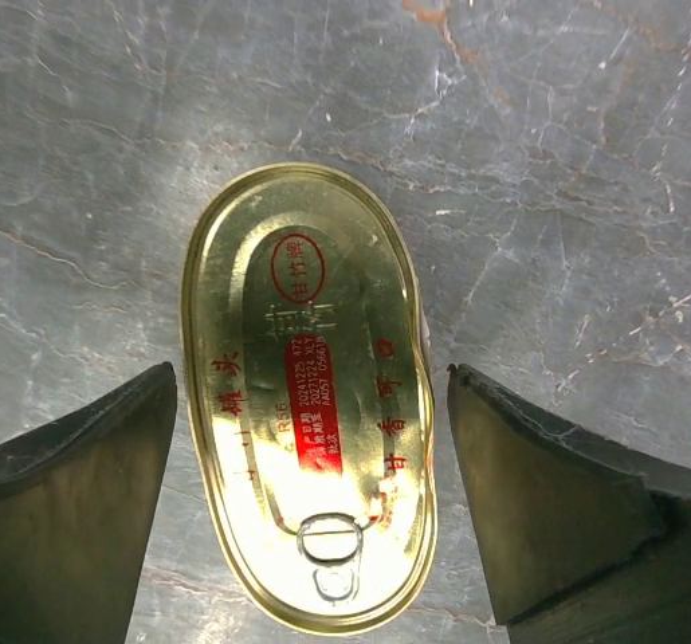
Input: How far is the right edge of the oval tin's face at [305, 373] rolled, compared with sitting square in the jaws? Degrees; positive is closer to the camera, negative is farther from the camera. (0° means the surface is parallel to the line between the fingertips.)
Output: 1
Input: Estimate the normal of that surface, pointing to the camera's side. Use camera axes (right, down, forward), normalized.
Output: x=0.04, y=0.07, z=-1.00
